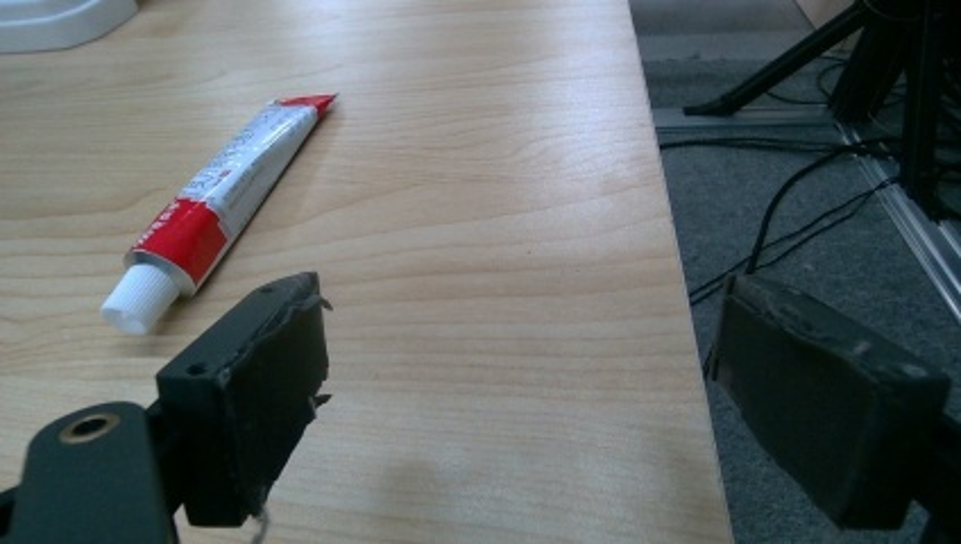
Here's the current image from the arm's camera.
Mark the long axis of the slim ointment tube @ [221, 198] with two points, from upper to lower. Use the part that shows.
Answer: [317, 83] and [115, 326]
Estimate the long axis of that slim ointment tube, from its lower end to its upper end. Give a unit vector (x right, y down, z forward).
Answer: (0.17, -0.72, 0.67)
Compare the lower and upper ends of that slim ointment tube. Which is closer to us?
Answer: lower
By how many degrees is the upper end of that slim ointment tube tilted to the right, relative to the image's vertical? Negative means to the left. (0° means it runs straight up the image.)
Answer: 40
